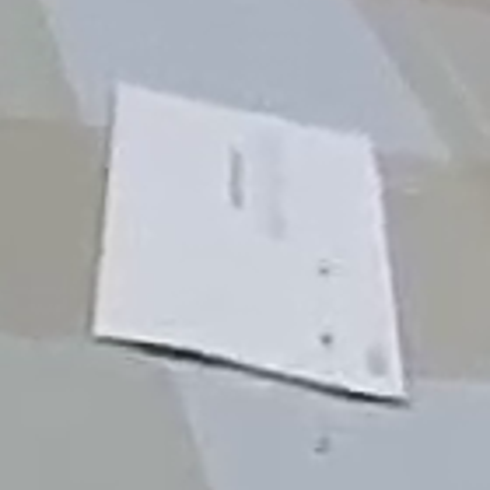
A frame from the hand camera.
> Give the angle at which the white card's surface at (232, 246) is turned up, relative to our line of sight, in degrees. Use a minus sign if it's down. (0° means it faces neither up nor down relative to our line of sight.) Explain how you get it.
Normal (right, down, forward): [0.17, -0.88, -0.44]
Result: 64
